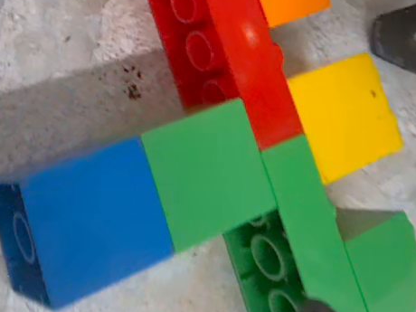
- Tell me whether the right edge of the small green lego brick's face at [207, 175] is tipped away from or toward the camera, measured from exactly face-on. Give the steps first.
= Normal (right, down, forward): [0.61, -0.03, -0.80]
Result: away
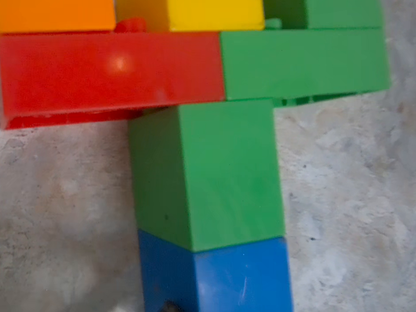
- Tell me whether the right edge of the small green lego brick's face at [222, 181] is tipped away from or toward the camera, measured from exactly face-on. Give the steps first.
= Normal (right, down, forward): [0.62, -0.09, -0.78]
Result: away
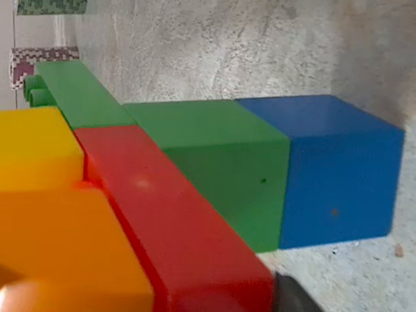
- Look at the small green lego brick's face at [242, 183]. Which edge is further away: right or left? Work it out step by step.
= Normal (right, down, forward): [0.40, 0.46, -0.80]
Result: right
